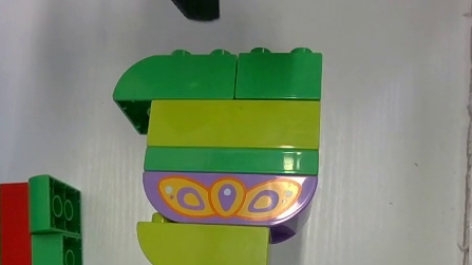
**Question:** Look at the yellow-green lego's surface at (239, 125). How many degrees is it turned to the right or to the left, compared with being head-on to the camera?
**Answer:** 6° to the left

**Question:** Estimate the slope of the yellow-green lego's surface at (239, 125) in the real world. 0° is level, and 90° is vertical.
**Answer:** 10°

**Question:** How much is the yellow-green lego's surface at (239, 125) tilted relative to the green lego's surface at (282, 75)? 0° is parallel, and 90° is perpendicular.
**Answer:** 1°

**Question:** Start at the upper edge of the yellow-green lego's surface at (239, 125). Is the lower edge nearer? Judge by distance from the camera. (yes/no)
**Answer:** Yes

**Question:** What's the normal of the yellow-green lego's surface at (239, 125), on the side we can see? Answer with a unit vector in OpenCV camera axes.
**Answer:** x=-0.10, y=-0.47, z=-0.88

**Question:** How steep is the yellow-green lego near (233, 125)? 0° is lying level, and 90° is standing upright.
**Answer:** 5°

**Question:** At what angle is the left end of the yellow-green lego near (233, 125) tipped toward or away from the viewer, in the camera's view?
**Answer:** 8° away from the viewer

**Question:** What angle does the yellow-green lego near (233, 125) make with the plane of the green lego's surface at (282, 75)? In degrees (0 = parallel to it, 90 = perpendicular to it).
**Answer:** 0°

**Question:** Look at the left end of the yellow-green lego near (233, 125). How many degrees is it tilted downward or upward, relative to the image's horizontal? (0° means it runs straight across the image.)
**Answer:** 2° upward

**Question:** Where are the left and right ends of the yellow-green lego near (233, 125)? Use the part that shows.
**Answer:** (146, 122) and (320, 128)

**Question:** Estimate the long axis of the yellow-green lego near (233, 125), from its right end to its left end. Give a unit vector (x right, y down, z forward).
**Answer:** x=-0.99, y=-0.03, z=0.12

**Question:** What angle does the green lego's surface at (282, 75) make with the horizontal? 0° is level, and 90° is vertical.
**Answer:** 11°

